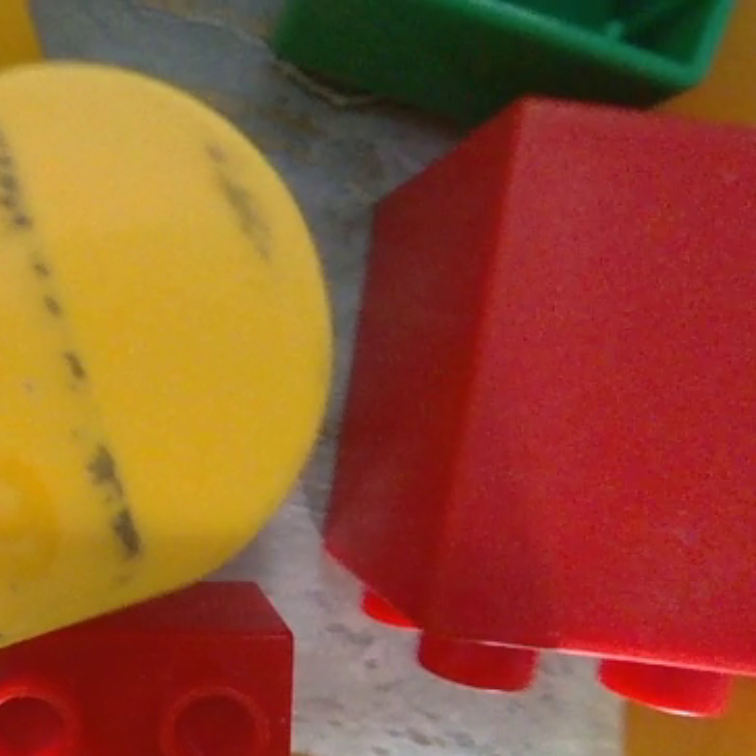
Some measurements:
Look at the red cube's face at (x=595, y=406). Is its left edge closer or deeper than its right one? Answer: closer
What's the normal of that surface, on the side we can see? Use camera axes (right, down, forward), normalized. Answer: [0.30, -0.01, -0.95]
